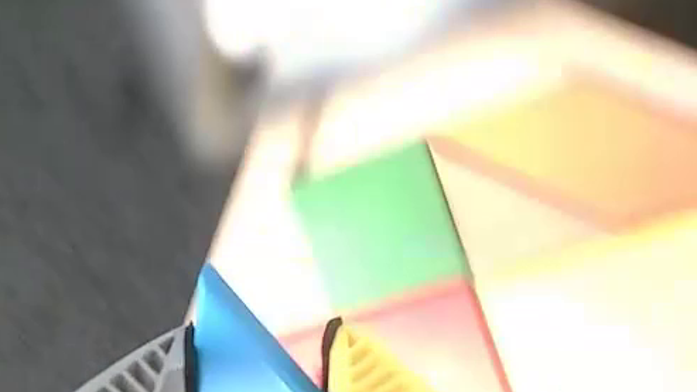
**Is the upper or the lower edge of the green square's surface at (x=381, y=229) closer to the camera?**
the upper edge

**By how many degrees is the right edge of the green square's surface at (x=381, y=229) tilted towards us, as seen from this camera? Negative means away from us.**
1

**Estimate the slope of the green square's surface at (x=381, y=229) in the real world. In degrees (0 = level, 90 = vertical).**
5 degrees

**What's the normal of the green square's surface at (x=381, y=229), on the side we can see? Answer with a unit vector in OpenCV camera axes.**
x=-0.07, y=0.11, z=-0.99

